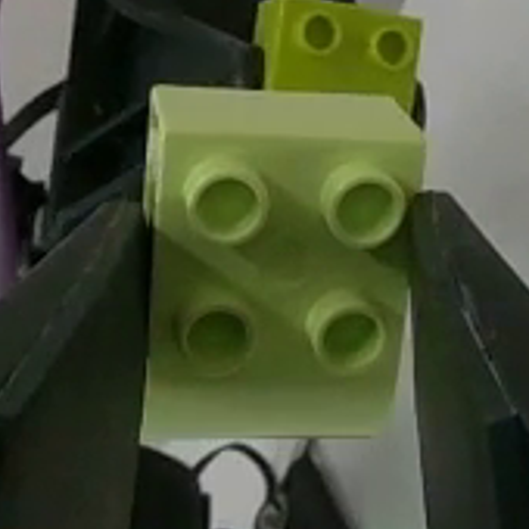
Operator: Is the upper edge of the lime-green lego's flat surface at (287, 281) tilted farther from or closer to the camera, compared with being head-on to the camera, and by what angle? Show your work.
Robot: Normal (right, down, forward): x=0.09, y=0.32, z=-0.94
Result: Closer by 20 degrees.
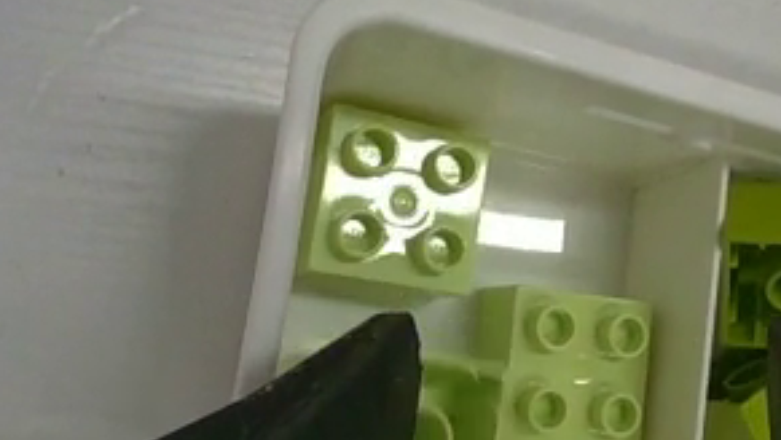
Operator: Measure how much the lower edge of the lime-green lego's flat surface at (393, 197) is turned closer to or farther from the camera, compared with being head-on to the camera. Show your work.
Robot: Normal (right, down, forward): x=0.28, y=-0.08, z=-0.96
Result: Closer by 6 degrees.
